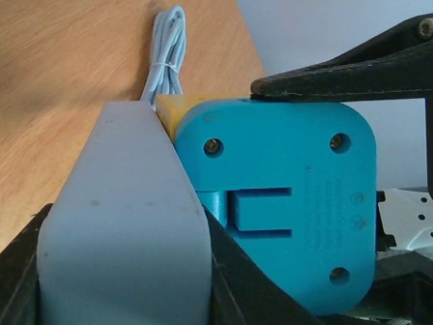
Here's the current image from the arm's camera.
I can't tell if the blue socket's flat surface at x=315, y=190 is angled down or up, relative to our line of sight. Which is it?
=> down
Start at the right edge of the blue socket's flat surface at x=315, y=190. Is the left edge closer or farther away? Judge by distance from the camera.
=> closer
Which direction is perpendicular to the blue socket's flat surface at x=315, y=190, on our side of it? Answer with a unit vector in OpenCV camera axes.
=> x=0.21, y=0.25, z=-0.94
